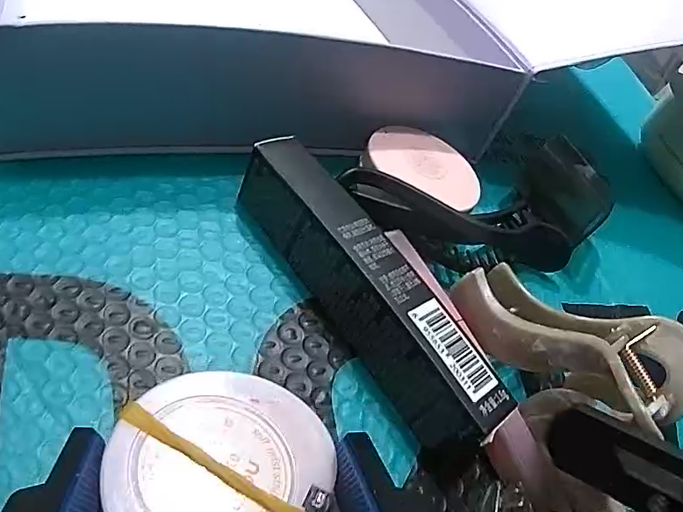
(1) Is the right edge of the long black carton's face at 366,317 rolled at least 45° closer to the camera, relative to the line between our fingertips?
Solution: yes
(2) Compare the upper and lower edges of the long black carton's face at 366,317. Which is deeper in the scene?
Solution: the lower edge
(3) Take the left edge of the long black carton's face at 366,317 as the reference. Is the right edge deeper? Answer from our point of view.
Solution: no
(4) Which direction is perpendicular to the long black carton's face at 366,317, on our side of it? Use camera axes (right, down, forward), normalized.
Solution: [-0.68, 0.24, -0.70]
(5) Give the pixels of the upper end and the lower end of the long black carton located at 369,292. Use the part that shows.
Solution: 253,146 and 475,444
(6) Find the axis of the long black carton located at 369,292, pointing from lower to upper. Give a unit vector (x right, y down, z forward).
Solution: [-0.58, -0.75, 0.32]
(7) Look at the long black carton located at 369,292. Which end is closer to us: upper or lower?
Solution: the lower end
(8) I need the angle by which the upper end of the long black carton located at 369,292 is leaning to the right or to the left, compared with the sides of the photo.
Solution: 37° to the left
